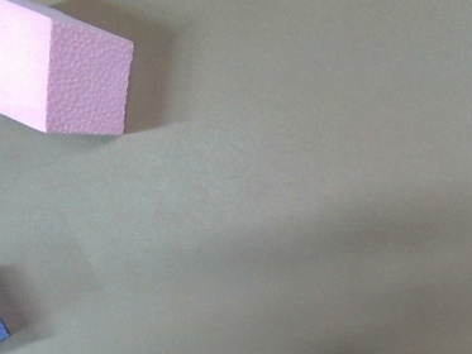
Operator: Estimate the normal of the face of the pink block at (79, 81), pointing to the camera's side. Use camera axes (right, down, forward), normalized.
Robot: [0.84, 0.29, -0.47]
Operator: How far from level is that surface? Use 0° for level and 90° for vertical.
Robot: 90 deg
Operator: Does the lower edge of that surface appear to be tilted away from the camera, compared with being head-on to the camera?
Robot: yes
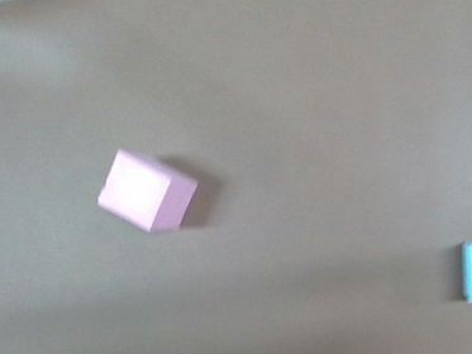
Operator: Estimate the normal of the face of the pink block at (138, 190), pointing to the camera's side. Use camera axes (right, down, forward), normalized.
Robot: [-0.35, -0.08, -0.93]
